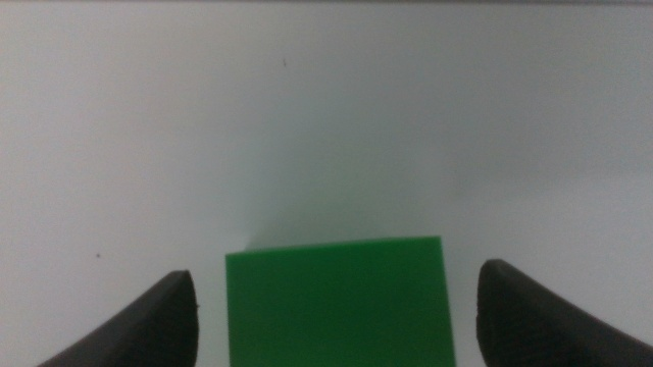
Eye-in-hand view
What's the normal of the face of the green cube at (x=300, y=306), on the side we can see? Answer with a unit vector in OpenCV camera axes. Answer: x=0.03, y=-0.22, z=-0.98
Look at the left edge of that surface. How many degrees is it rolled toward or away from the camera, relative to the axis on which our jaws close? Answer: toward the camera by 3°
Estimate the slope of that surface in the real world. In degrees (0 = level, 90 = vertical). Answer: 3°
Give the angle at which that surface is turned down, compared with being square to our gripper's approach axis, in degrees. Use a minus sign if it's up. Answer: -34
